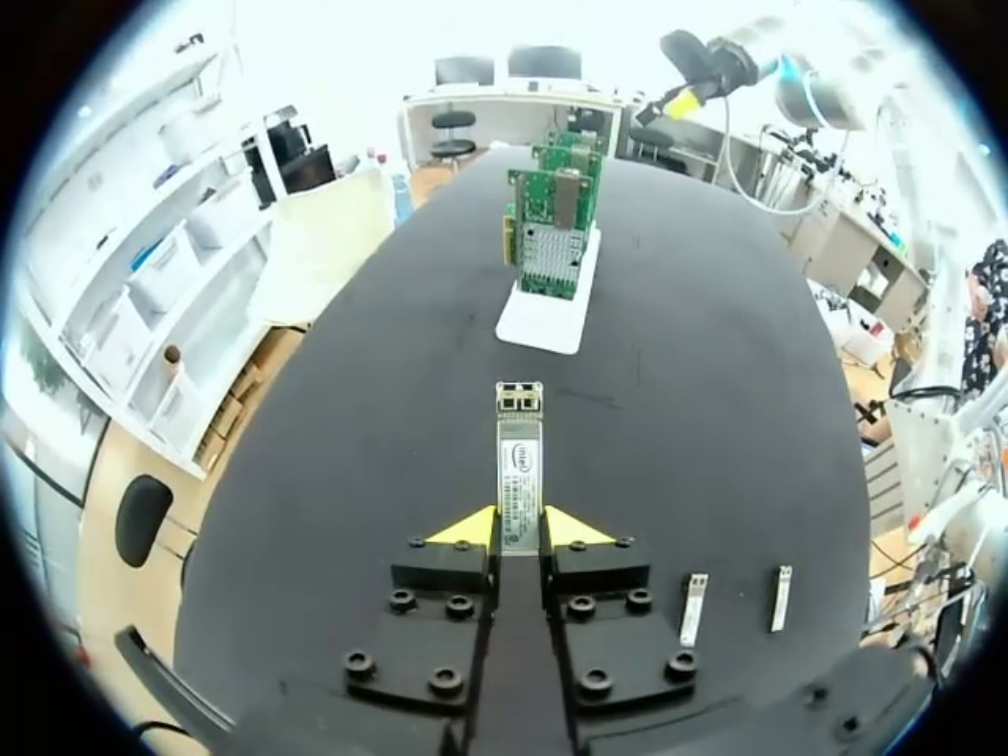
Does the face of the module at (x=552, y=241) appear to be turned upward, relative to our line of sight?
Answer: No.
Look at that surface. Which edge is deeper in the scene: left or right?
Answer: Left.
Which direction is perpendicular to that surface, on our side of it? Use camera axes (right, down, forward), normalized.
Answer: (-0.25, 0.78, -0.57)
